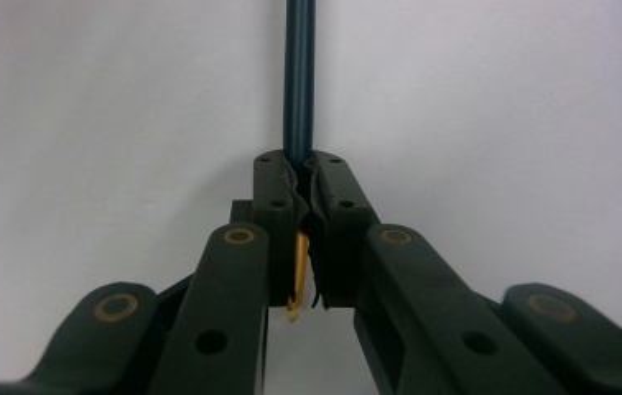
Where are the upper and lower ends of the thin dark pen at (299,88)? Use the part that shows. (301,0) and (297,167)
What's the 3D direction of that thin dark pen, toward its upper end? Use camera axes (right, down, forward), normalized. x=0.03, y=-0.97, z=-0.24
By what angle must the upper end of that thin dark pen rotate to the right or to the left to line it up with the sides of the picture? Turn it 1 degree left
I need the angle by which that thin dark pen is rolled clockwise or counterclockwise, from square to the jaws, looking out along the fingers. 0 degrees
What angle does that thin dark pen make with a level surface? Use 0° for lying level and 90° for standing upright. 3 degrees
